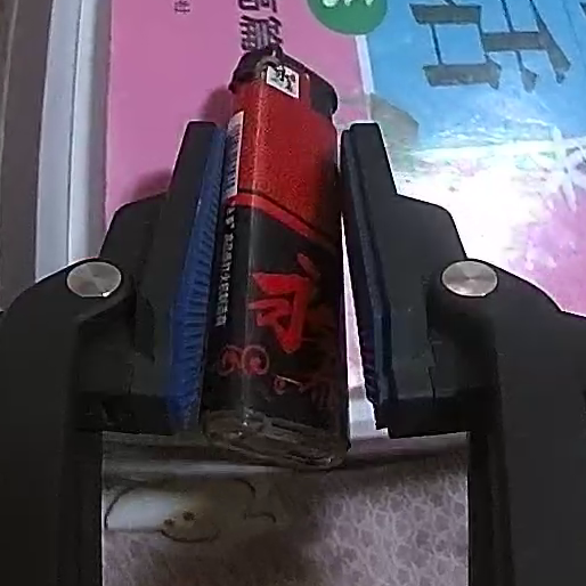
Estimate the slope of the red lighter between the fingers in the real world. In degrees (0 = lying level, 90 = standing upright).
16 deg
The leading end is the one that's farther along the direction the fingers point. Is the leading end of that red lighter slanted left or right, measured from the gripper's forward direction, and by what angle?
right by 1 deg
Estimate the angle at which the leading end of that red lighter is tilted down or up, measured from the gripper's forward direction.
up by 24 deg
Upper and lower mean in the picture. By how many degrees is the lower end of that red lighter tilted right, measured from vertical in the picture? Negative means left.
-1
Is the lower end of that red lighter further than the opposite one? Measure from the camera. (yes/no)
no
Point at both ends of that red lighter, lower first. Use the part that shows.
[273, 466] and [281, 46]
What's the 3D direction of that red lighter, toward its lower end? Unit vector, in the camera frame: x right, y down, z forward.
[0.00, 0.92, -0.40]
